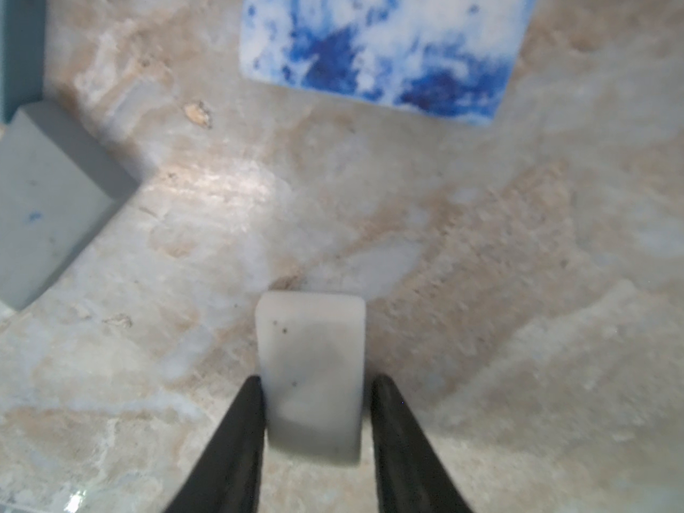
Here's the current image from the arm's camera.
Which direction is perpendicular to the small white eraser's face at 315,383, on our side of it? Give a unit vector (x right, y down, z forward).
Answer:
(-0.04, 0.39, -0.92)
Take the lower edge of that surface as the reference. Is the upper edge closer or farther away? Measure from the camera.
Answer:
Closer.
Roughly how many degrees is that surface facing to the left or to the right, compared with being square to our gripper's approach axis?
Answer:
Left by 5°.
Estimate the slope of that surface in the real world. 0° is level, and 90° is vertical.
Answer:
8°.
